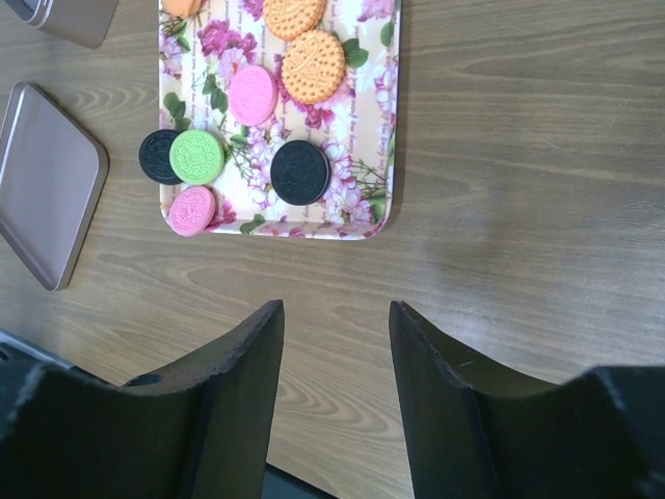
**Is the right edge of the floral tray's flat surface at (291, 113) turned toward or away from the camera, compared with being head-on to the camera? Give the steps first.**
Normal (right, down, forward): x=-0.46, y=0.07, z=-0.88
Result: Toward.

